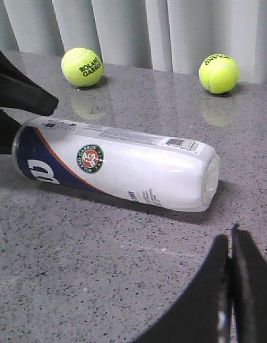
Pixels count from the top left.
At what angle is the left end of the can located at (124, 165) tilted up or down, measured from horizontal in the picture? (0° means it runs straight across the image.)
12 degrees up
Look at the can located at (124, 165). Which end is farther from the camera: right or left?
left
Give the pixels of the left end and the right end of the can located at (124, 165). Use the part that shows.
(13, 141) and (217, 184)
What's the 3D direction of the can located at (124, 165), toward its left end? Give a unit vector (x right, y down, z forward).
[-0.87, -0.19, 0.46]
